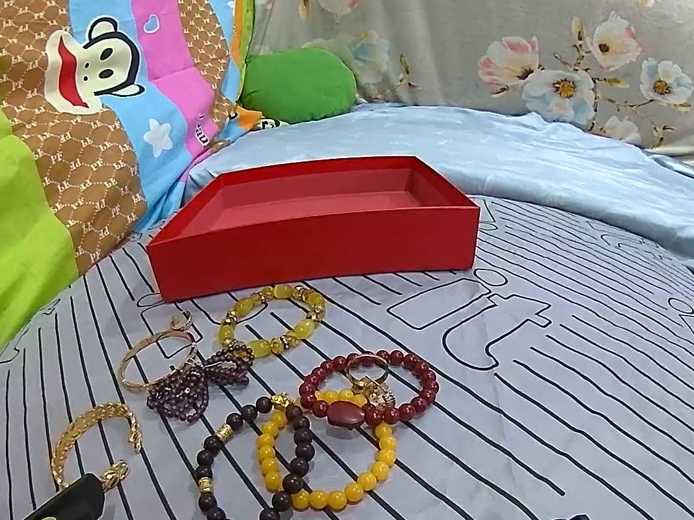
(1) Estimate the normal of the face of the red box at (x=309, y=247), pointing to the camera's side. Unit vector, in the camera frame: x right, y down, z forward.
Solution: x=0.00, y=0.41, z=-0.91
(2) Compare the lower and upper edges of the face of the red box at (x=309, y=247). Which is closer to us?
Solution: Upper.
